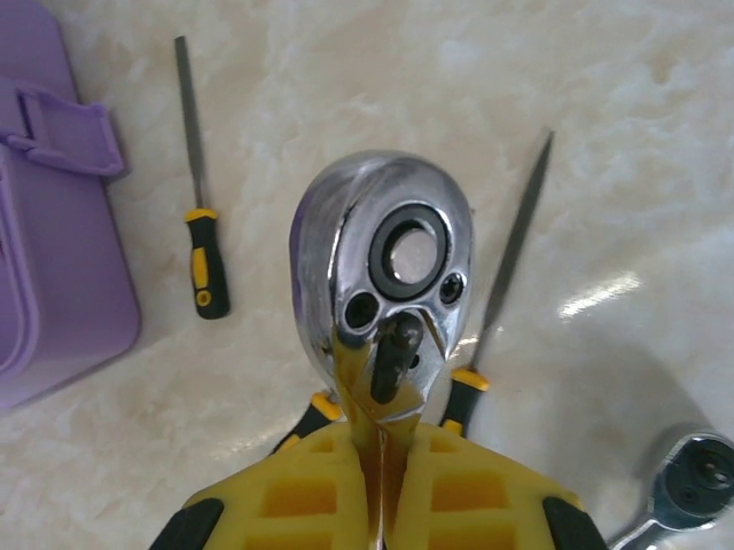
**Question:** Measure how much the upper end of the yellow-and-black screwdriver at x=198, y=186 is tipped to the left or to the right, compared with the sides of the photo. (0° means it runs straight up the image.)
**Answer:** Left by 7 deg

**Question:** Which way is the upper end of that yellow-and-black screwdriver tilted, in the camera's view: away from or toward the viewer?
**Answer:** Away

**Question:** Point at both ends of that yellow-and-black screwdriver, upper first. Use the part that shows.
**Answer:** x=181, y=37 and x=215, y=319

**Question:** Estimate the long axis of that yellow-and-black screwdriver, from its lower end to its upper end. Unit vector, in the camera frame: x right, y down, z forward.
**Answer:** x=-0.21, y=-0.94, z=0.26

